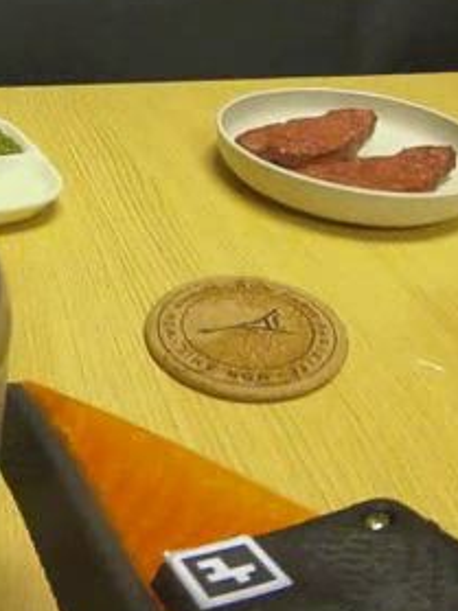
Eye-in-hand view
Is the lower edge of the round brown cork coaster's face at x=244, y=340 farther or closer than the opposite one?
closer
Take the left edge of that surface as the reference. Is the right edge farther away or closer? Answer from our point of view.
farther away
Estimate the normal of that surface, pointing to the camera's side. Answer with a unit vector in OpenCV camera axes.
(0.16, -0.80, -0.58)
